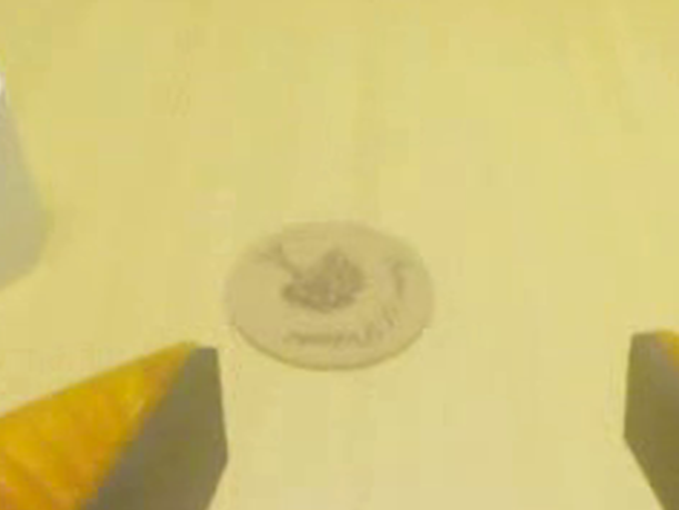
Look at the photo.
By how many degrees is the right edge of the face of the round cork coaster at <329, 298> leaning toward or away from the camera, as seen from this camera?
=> Away by 2°
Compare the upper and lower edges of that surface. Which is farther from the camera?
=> Upper
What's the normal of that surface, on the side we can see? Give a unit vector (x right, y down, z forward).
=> x=0.03, y=-0.62, z=-0.78
